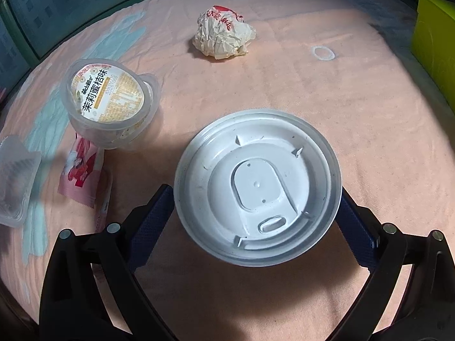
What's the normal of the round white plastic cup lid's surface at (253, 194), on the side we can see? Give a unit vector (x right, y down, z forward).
(-0.19, -0.37, -0.91)

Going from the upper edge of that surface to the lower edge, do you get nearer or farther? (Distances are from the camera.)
Nearer

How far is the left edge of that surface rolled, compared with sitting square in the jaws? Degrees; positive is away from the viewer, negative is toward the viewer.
5

